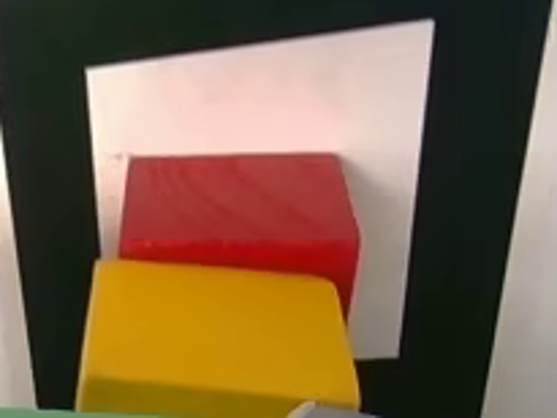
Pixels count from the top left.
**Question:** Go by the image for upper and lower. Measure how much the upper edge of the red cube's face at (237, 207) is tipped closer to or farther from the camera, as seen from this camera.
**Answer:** farther by 64°

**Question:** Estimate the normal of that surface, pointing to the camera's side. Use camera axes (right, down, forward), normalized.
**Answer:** x=0.08, y=-0.89, z=-0.44

